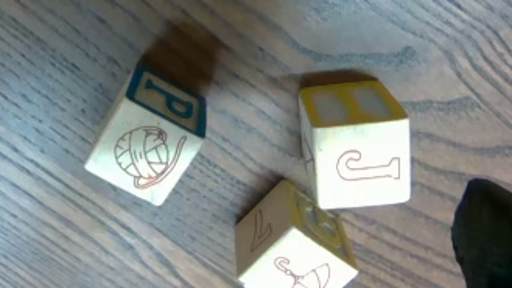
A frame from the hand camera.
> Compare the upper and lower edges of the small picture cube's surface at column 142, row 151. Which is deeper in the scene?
Lower
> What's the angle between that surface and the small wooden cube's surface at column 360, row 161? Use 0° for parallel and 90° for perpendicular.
0°
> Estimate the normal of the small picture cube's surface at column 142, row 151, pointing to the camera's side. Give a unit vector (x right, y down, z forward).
x=0.08, y=0.48, z=-0.87
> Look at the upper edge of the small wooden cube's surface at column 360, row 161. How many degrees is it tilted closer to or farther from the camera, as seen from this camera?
Closer by 31°
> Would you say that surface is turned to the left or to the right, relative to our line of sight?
Right
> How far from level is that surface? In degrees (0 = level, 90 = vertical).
2°
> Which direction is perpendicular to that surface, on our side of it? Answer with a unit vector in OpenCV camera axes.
x=0.07, y=0.48, z=-0.87
